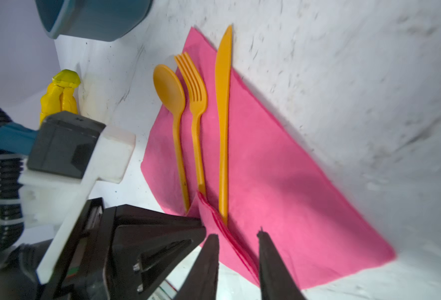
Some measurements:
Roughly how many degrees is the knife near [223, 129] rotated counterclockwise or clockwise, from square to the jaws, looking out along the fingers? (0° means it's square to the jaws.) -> CW by 1°
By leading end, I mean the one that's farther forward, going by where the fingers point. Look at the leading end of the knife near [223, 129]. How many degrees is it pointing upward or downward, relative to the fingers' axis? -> Up by 75°
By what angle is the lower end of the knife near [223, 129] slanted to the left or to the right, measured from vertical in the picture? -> 0°
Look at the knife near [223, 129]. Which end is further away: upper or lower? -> Lower
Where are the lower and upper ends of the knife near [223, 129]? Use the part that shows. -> [223, 225] and [223, 24]
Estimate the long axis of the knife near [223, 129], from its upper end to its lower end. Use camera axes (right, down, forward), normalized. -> [0.01, 0.97, 0.23]
